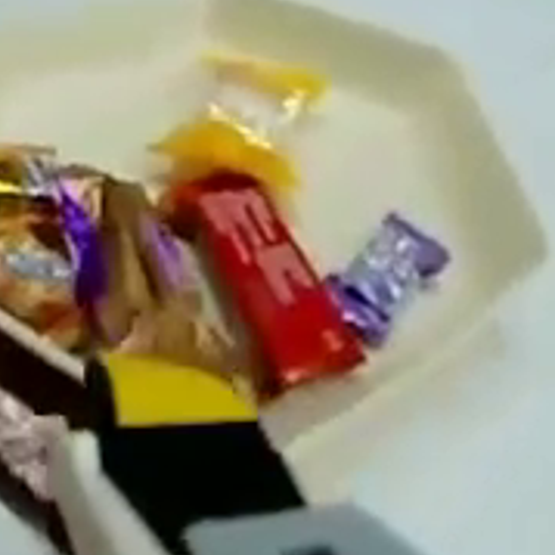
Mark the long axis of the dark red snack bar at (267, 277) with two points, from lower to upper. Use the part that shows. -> (329, 384) and (201, 170)
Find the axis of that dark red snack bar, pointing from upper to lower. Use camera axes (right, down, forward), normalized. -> x=0.47, y=0.73, z=-0.49
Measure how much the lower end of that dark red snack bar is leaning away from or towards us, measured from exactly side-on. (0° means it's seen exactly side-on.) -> 31° towards us
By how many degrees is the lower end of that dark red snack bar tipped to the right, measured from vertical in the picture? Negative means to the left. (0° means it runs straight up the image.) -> 31
